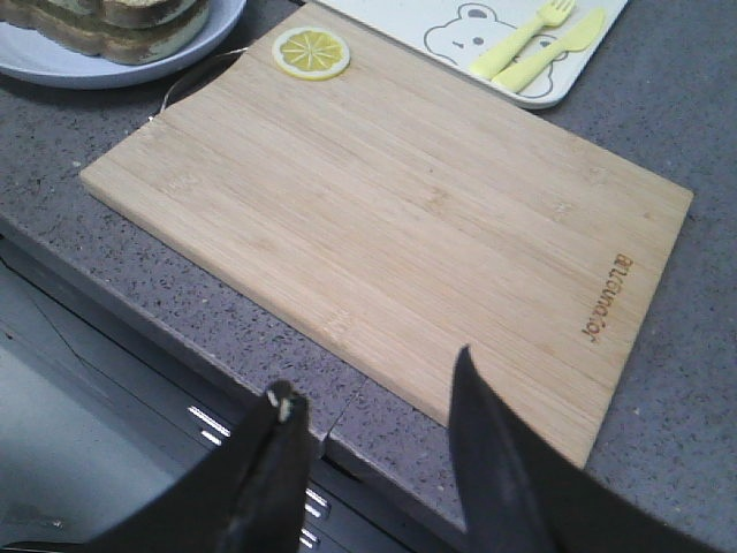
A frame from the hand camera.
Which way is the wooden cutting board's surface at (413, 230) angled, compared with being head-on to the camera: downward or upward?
Upward.
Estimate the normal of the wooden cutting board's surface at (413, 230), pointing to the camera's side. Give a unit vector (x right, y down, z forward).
[0.11, -0.52, -0.85]
